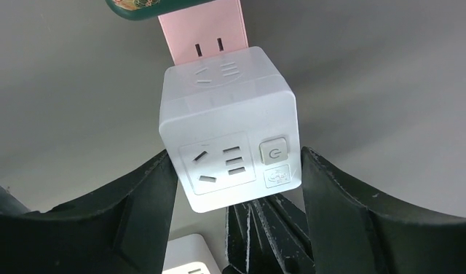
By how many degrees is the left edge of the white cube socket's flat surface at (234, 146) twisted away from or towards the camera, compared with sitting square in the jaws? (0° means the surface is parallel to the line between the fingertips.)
Towards by 8 degrees.
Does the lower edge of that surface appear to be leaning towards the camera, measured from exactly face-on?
No.
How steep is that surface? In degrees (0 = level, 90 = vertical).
3 degrees.
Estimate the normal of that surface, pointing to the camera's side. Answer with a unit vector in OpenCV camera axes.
[0.12, 0.56, -0.82]
